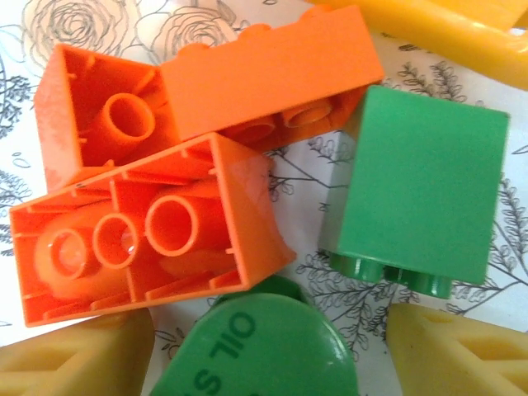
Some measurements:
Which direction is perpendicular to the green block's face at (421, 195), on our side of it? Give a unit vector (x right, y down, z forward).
(-0.03, -0.11, -0.99)
